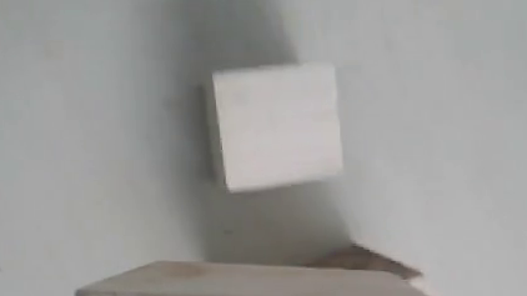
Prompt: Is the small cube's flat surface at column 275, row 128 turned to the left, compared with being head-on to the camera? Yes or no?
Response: No

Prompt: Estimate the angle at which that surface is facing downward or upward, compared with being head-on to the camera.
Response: Up by 1°

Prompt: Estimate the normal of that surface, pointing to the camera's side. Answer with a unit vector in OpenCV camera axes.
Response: (0.22, 0.01, -0.98)

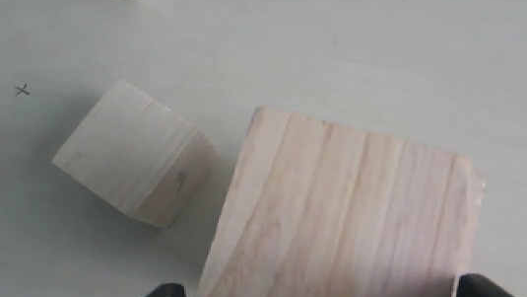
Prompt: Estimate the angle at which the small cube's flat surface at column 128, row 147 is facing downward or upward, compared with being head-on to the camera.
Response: Up by 17°

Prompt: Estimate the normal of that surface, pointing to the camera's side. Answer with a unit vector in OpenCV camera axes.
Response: (-0.12, -0.28, -0.95)

